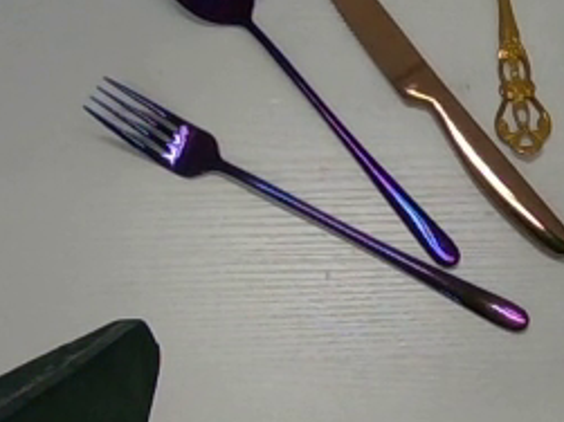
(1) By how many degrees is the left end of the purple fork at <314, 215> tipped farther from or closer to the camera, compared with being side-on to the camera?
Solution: 16 deg farther from the camera
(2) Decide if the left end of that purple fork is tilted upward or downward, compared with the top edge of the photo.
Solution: Upward
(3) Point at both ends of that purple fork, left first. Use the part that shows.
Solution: <88, 98> and <526, 325>
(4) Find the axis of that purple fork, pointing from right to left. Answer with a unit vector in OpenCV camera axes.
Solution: (-0.85, -0.45, 0.29)
